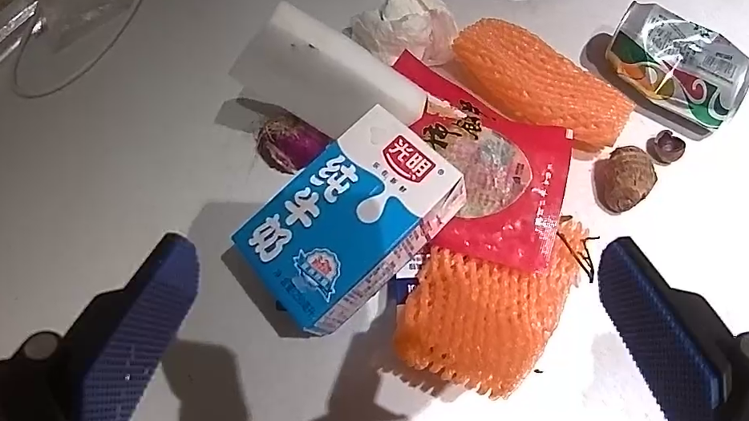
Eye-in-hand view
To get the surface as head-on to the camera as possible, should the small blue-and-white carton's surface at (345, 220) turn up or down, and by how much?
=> Turn it down by 18 degrees.
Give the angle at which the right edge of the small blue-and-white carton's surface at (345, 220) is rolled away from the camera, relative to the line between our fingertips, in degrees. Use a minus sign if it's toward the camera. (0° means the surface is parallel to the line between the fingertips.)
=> -10
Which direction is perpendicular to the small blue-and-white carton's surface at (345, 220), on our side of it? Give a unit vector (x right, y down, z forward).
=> x=-0.20, y=-0.31, z=-0.93
